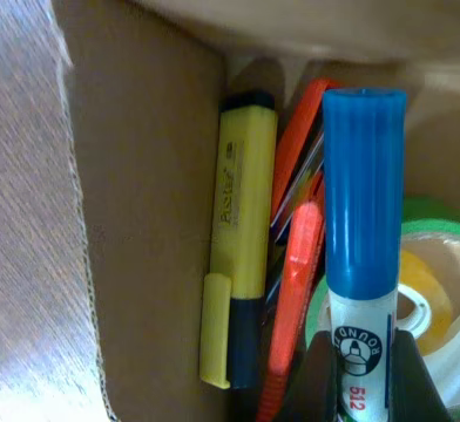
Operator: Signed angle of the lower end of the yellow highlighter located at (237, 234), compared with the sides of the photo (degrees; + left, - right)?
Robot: 5
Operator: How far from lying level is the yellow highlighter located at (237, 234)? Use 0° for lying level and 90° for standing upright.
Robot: 13°.
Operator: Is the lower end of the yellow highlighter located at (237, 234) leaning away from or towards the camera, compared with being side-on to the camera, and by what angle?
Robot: Away from the camera by 6°.
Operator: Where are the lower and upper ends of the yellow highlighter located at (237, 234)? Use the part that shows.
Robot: (225, 388) and (250, 89)
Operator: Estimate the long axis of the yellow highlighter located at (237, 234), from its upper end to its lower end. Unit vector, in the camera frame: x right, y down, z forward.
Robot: x=-0.08, y=1.00, z=0.03
